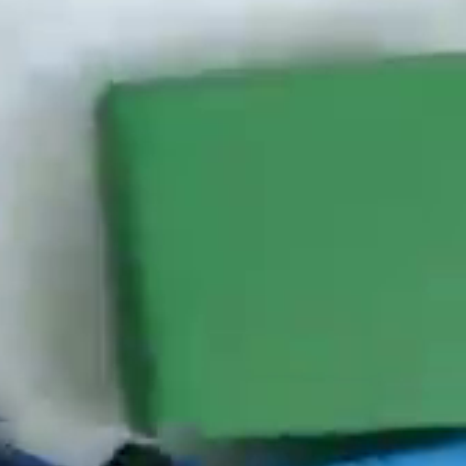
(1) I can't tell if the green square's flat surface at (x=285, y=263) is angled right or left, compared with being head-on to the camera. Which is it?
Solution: Right
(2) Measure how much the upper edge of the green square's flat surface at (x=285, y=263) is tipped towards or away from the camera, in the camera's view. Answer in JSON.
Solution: {"direction": "away", "degrees": 1}
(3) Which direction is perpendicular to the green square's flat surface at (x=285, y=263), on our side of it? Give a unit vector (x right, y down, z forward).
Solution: [0.36, -0.03, -0.93]
